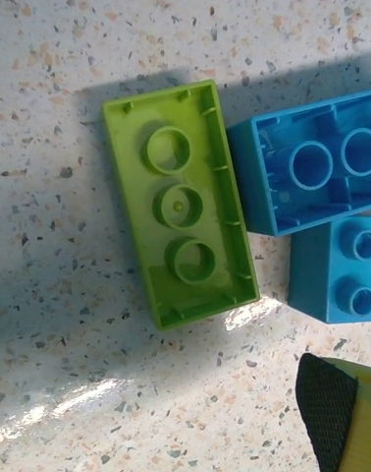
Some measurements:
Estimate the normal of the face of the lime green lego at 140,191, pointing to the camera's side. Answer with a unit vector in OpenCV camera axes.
x=0.22, y=0.13, z=-0.97

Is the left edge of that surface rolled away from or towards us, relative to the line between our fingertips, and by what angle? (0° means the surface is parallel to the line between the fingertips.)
towards us by 6°

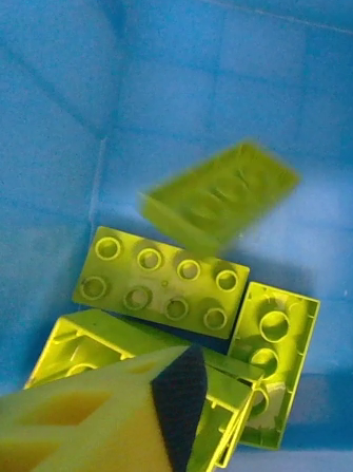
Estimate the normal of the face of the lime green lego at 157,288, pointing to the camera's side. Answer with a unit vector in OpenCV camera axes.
x=-0.14, y=-0.10, z=-0.99

